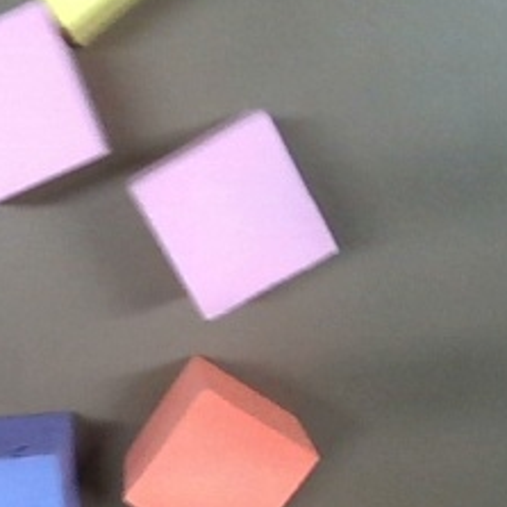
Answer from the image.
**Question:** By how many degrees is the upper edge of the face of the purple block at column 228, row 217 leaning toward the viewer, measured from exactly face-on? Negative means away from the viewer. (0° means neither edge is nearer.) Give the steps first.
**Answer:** Normal (right, down, forward): (0.14, 0.15, -0.98)
Result: 6

